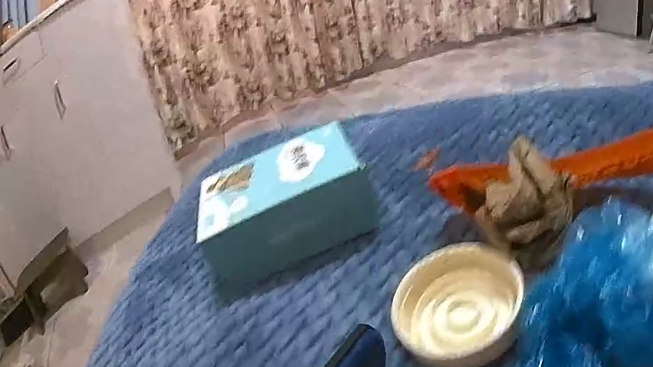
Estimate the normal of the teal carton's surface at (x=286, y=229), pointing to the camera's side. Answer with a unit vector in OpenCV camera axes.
x=0.18, y=0.44, z=-0.88
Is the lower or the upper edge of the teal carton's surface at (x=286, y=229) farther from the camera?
the lower edge
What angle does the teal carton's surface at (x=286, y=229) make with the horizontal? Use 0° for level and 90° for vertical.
89 deg
